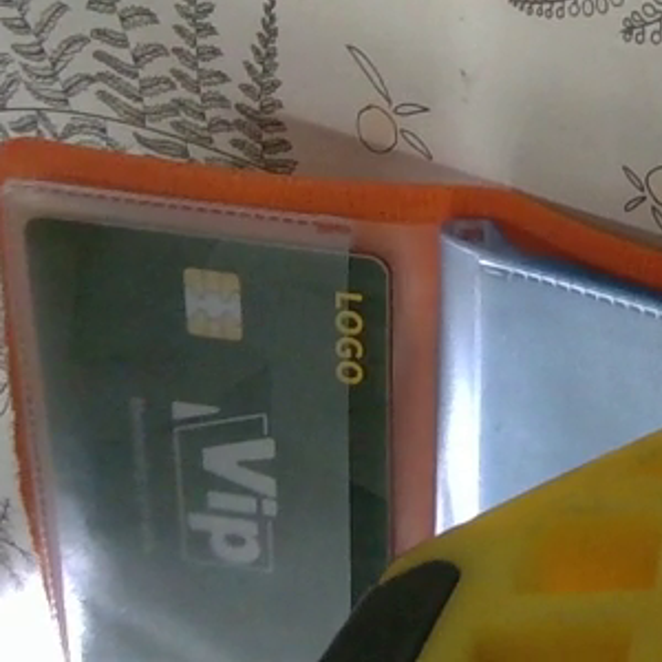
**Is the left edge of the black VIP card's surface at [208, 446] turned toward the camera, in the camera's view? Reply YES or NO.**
NO

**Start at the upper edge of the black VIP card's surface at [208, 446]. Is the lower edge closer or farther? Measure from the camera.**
Farther.

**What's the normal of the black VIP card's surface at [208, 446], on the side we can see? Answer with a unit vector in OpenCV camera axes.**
[-0.51, 0.41, -0.76]

